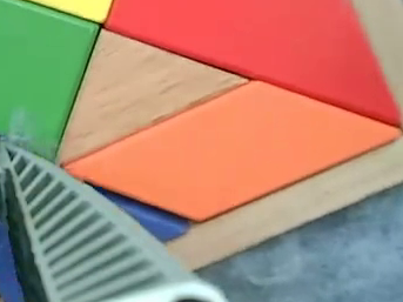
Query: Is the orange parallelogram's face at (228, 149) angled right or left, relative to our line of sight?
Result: right
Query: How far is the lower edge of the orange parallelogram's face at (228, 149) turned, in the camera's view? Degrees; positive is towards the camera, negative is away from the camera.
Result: -18
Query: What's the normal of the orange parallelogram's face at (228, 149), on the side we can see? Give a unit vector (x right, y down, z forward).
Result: [0.25, 0.29, -0.92]
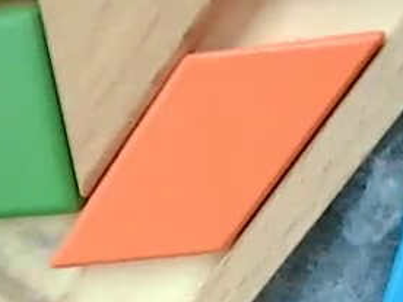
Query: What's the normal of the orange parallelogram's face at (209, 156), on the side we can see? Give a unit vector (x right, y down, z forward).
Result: [-0.24, 0.13, -0.96]
